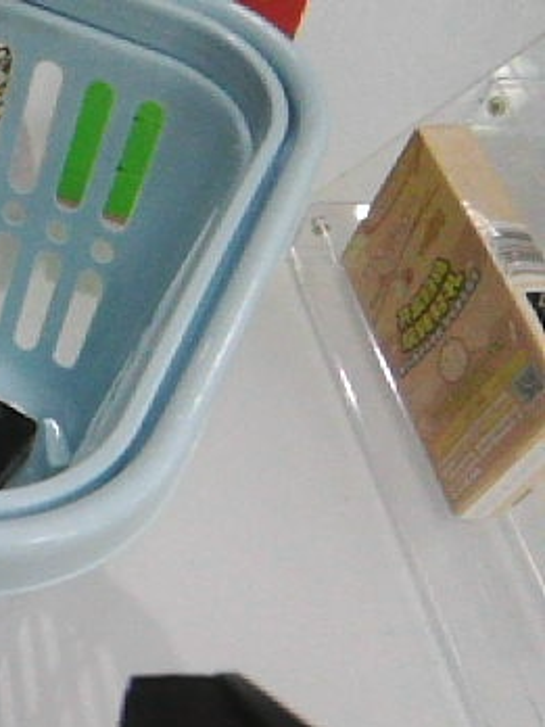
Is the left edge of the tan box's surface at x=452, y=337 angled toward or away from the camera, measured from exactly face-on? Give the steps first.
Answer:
Normal (right, down, forward): (-0.89, -0.01, -0.46)
Result: Away
